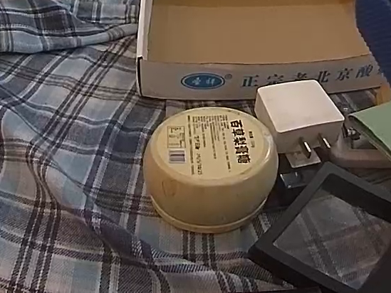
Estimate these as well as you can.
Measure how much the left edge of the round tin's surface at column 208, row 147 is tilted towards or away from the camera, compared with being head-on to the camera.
towards the camera by 2°
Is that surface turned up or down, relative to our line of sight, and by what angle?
up by 43°
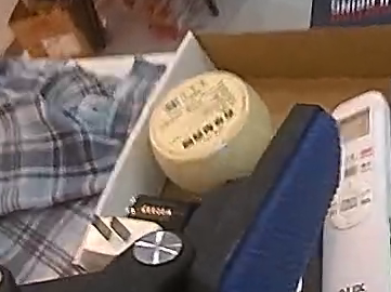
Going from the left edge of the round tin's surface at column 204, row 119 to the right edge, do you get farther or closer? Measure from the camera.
closer
